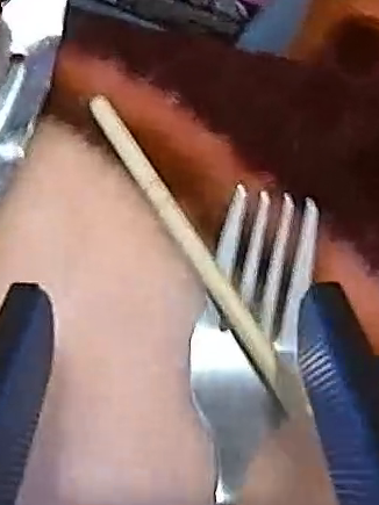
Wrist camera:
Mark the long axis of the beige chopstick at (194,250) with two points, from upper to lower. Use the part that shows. (95,96) and (294,403)
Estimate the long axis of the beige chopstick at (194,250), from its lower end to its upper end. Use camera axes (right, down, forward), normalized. x=-0.53, y=-0.83, z=0.14
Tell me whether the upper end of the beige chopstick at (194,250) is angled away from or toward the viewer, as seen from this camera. away
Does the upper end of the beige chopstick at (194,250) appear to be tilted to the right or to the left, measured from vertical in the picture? left
